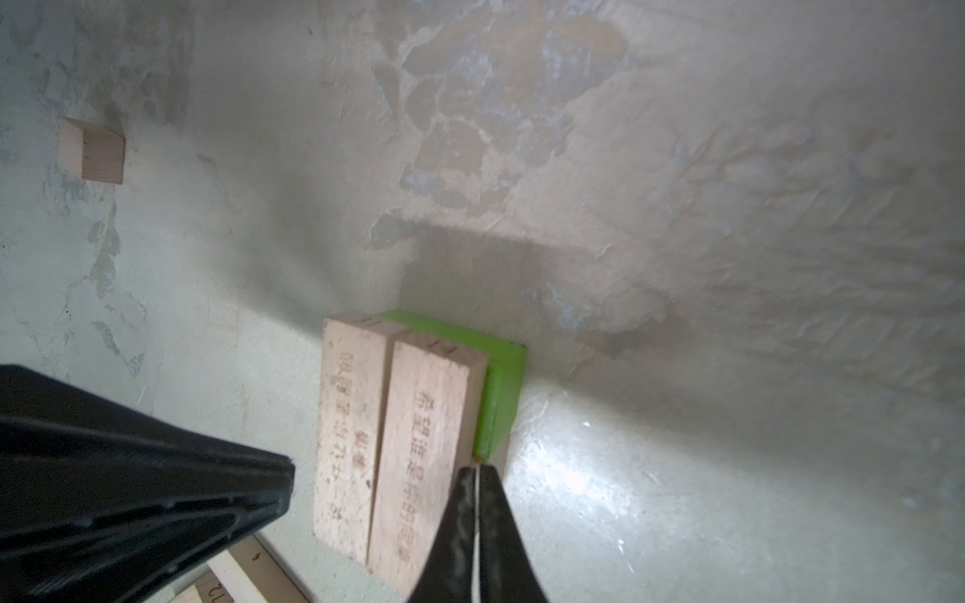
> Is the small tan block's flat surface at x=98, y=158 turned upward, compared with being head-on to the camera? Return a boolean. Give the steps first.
Normal (right, down, forward): [0.87, 0.41, -0.28]
Result: False
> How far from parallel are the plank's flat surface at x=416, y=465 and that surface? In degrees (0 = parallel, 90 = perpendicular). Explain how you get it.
Normal (right, down, forward): [-0.36, 0.12, -0.93]
Other normal: [0.87, 0.41, -0.28]
Result: 90 degrees.
